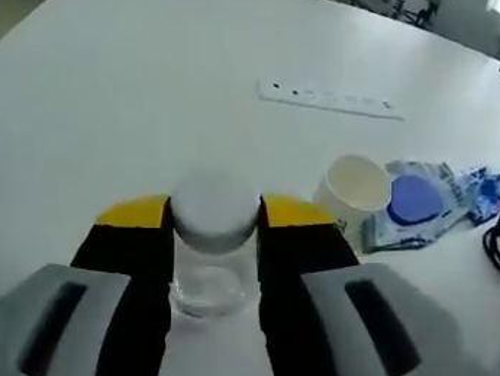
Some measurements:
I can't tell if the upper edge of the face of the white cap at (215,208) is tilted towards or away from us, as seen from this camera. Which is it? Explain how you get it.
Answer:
Normal (right, down, forward): [0.09, -0.43, -0.90]
Result: Away from us.
